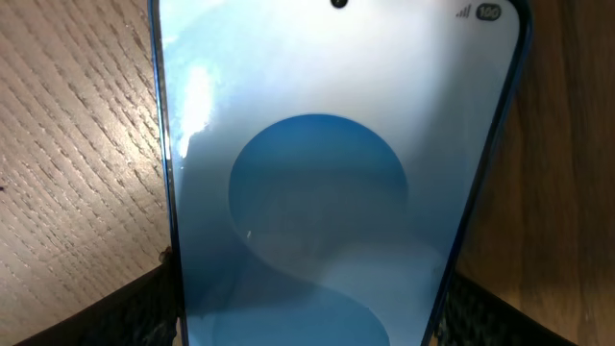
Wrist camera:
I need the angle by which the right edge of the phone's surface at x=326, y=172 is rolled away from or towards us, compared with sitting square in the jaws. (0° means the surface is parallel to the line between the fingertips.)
1 degree towards us

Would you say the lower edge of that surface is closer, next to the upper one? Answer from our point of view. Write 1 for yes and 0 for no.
0

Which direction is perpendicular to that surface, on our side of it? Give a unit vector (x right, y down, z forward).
x=-0.03, y=0.37, z=-0.93

